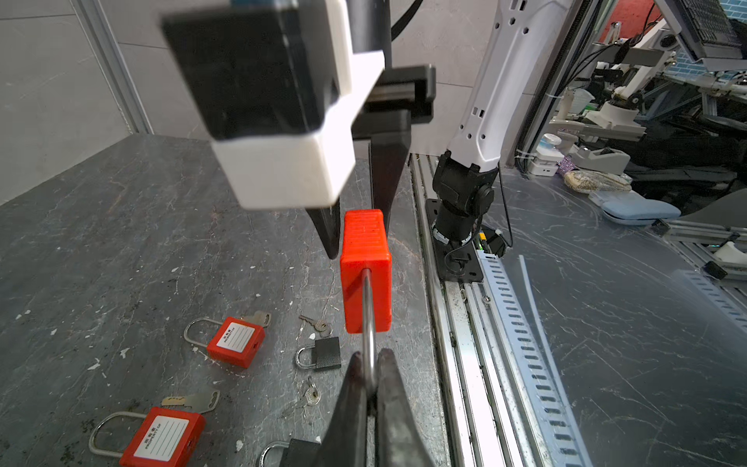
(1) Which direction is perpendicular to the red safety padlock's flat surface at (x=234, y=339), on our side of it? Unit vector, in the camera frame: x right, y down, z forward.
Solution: [0.11, -0.74, -0.67]
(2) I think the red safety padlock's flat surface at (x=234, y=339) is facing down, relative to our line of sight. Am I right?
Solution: no
